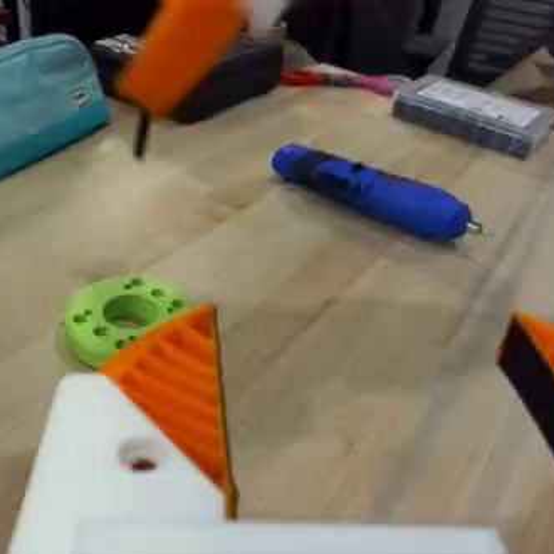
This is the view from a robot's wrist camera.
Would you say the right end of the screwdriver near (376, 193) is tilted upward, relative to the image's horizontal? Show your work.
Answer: Ends: right (486, 234); left (273, 155)
Result: Nope.
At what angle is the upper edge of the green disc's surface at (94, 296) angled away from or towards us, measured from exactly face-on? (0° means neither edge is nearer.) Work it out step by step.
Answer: Normal (right, down, forward): [0.15, -0.81, -0.56]
Result: Away by 53 deg.
